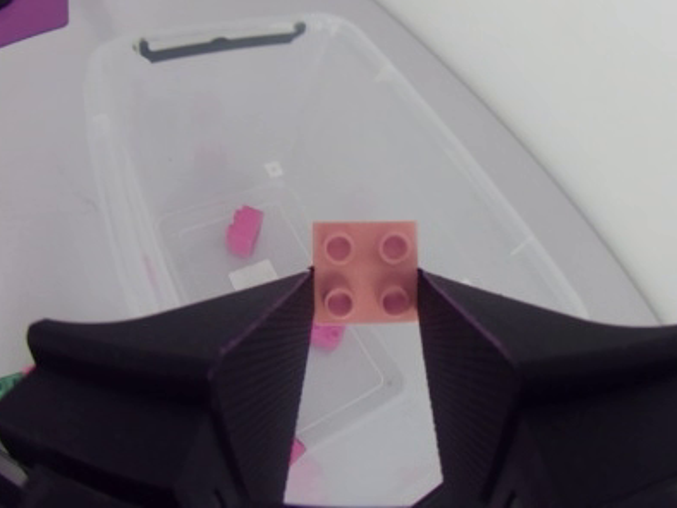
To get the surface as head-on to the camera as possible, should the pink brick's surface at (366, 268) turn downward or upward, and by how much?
Turn it down by 4 degrees

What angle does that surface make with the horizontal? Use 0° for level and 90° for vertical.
29 degrees

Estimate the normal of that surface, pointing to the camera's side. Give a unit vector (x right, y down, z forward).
x=-0.08, y=-0.10, z=-0.99

